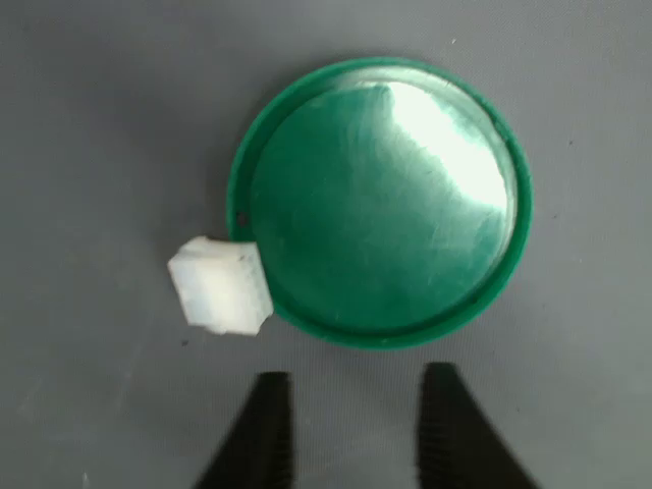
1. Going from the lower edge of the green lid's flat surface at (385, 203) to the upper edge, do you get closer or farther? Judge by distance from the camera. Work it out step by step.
Normal (right, down, forward): x=-0.03, y=0.34, z=-0.94
Result: Closer.
